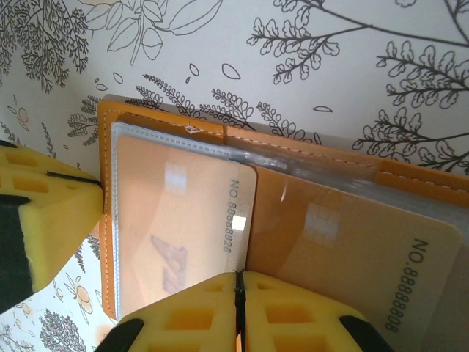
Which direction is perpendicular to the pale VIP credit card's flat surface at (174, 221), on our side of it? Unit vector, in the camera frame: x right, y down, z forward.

x=-0.50, y=0.22, z=-0.84

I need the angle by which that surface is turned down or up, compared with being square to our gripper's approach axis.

11 degrees up

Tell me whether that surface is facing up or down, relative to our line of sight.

Down

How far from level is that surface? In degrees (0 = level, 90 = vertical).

3 degrees

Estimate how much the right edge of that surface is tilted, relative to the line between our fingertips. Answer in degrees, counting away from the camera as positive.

-30

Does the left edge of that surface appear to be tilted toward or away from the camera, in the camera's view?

Away

